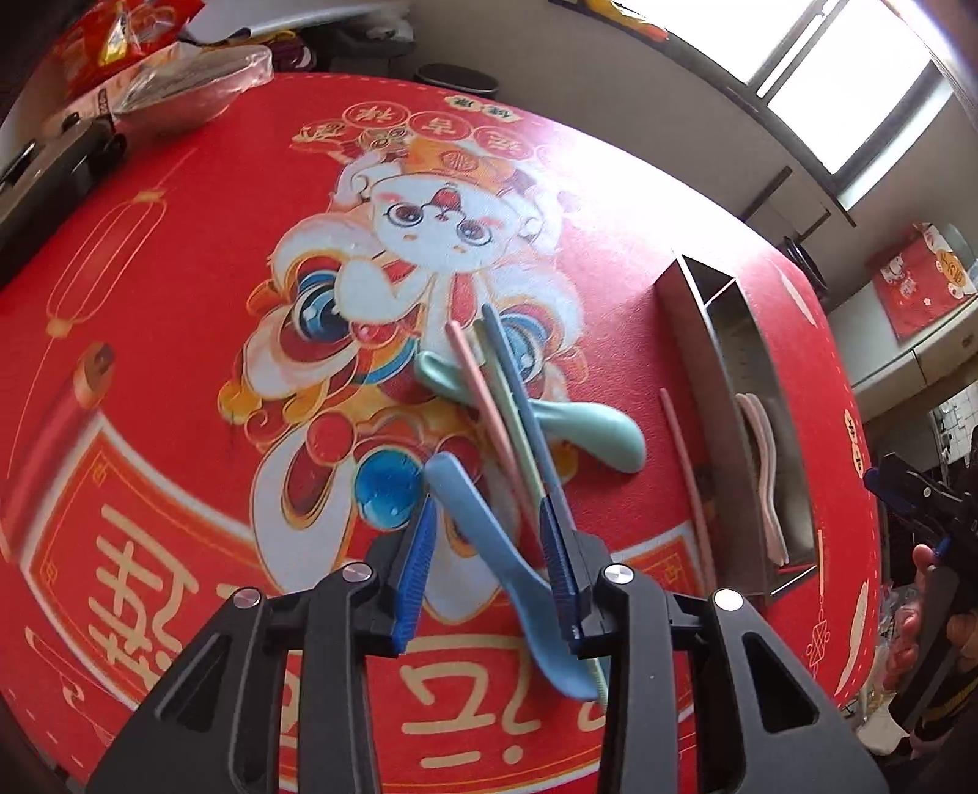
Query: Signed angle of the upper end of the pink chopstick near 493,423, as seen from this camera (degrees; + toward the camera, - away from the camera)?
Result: -7
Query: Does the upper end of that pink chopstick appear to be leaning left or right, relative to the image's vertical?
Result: left
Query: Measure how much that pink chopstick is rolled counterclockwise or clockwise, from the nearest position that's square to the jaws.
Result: 24° counterclockwise
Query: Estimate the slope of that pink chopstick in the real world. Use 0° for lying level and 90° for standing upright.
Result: 6°
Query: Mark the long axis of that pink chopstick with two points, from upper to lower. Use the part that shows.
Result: 451,321 and 535,526
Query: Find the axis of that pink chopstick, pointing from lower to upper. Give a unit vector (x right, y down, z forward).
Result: (-0.37, -0.91, 0.17)
